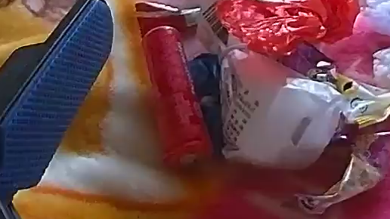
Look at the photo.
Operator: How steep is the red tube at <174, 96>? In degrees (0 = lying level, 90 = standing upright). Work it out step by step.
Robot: Ends: upper <159, 27>; lower <191, 165>
Axis, lower to upper (right, down, forward): (-0.21, -0.90, 0.39)
Up: (-0.10, -0.60, -0.80)
Result: 14°.
